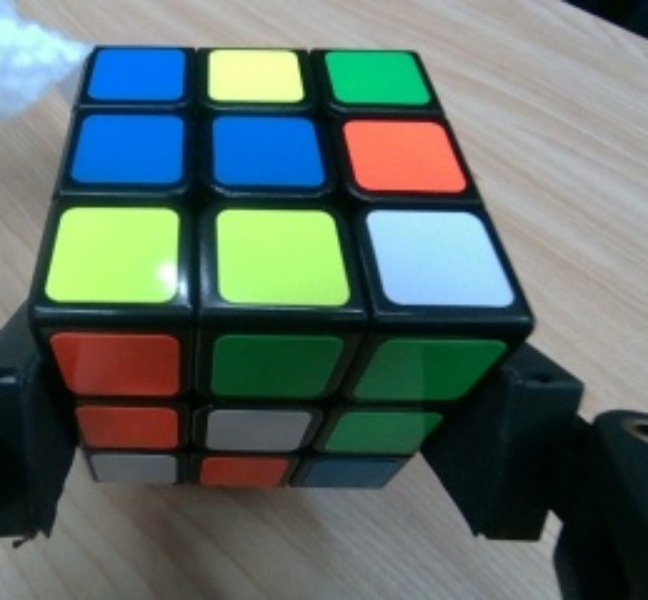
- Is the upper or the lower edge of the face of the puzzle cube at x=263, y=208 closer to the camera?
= lower
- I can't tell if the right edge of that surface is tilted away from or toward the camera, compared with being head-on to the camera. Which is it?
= away
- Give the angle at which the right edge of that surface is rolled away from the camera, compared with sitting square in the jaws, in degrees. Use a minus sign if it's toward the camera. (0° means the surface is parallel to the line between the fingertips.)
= 1
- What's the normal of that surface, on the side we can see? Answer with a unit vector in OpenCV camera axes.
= x=0.22, y=-0.56, z=-0.80
